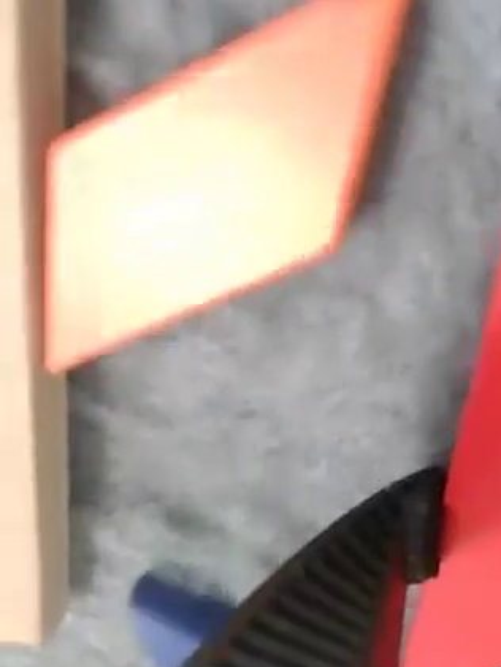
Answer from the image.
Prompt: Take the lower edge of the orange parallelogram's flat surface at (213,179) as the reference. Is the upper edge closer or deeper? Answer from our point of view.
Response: Closer

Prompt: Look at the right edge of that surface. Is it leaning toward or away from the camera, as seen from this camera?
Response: Toward the camera

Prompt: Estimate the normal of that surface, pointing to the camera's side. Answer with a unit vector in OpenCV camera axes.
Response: x=-0.35, y=0.42, z=-0.83

